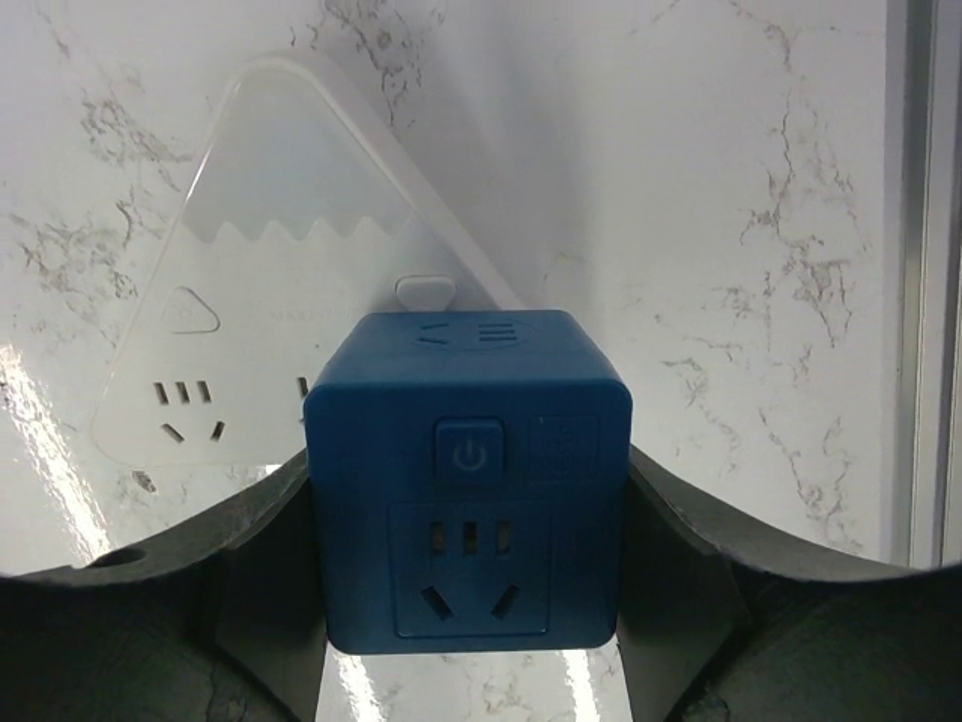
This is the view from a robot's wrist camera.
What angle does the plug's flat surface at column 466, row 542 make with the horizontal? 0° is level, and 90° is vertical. 4 degrees
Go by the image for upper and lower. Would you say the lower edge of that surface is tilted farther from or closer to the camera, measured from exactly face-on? farther
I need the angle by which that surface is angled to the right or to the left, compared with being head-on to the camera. right by 1 degree
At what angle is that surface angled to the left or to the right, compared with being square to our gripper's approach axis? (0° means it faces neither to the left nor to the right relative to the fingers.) right by 2 degrees
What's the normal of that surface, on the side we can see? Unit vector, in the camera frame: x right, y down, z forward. [0.03, 0.24, -0.97]
